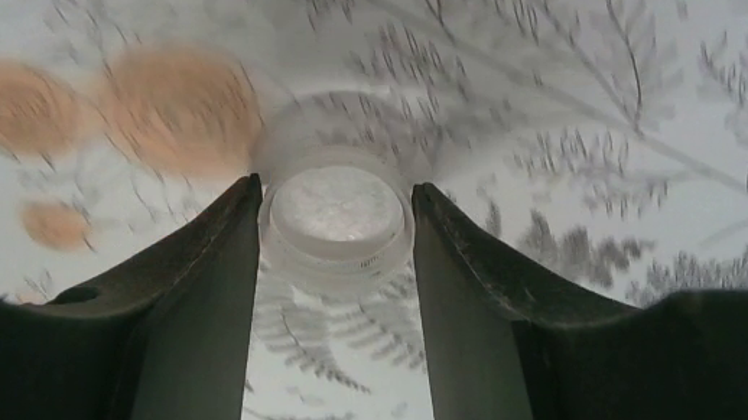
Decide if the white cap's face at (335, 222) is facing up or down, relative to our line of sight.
Down
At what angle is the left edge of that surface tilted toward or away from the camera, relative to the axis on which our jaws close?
3° away
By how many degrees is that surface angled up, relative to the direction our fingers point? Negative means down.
22
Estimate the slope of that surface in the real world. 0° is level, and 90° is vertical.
7°
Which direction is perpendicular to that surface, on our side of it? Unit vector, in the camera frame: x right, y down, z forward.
[-0.01, 0.60, -0.80]
